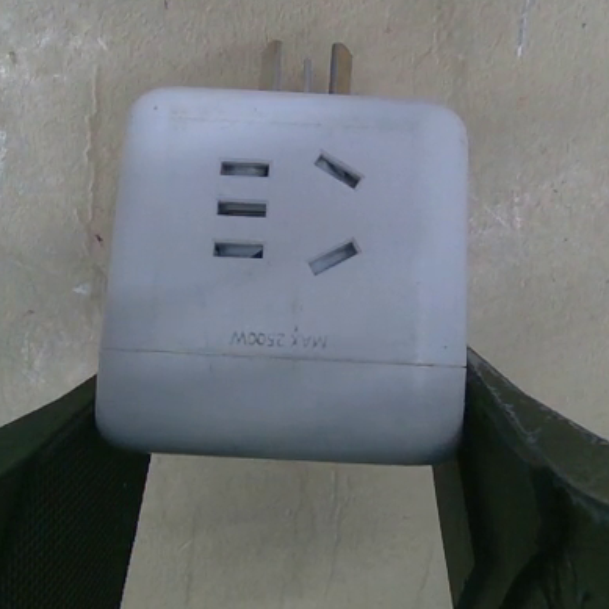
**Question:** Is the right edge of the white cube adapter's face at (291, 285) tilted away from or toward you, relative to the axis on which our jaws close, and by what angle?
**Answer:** away by 2°

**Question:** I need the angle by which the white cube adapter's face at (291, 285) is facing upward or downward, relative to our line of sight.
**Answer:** up by 6°

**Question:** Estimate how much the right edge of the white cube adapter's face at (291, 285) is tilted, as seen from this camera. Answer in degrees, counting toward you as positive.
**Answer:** 1

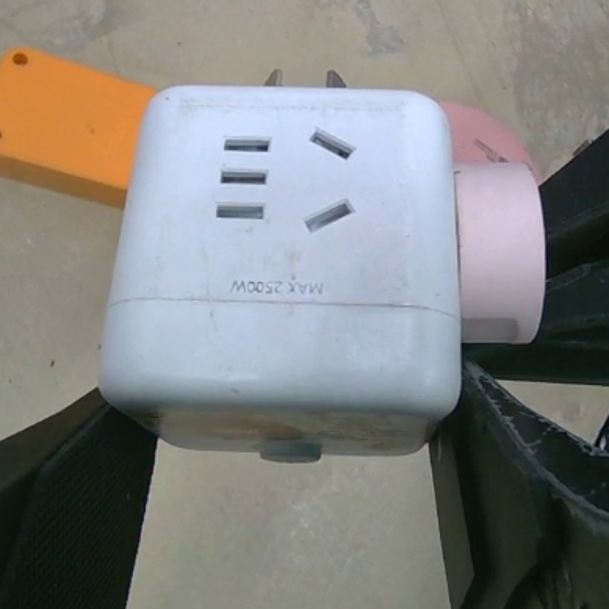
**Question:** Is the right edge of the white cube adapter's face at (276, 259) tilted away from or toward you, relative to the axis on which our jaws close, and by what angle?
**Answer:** away by 1°

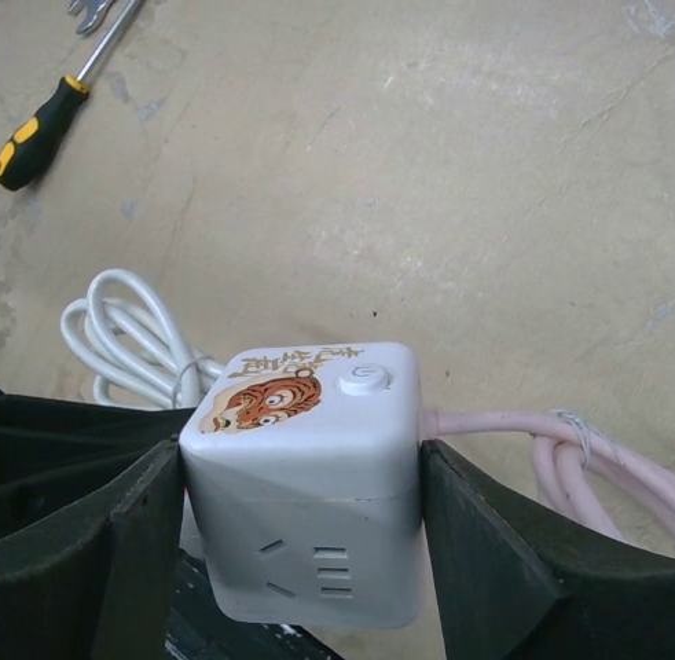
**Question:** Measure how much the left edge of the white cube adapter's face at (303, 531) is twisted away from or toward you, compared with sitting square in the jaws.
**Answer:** away by 9°

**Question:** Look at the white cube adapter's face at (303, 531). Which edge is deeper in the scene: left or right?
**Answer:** left

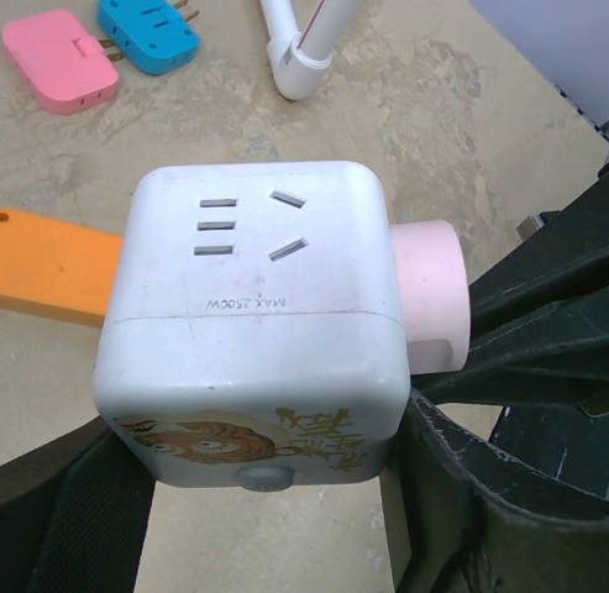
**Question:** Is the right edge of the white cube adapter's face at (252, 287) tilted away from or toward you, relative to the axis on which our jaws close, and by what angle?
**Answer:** toward by 1°

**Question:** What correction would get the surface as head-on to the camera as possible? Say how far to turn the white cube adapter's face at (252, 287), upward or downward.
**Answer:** turn it down by 35°

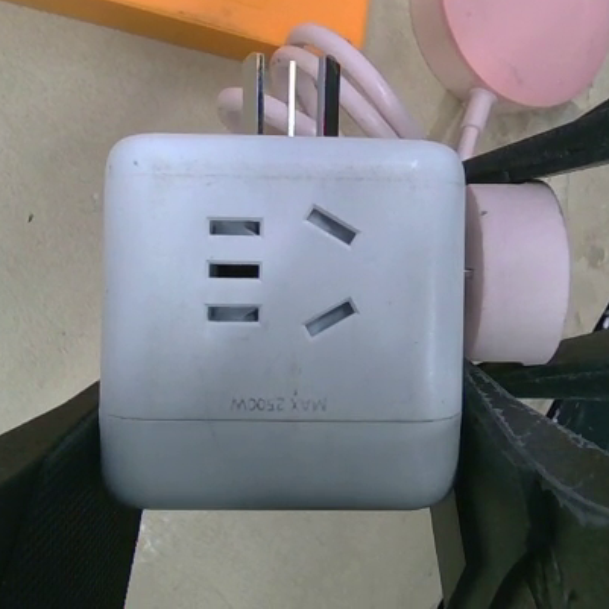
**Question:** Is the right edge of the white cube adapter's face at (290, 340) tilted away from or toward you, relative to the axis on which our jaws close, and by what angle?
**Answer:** away by 2°

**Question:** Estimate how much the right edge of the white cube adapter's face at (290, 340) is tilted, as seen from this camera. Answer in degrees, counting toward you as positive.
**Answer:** 1

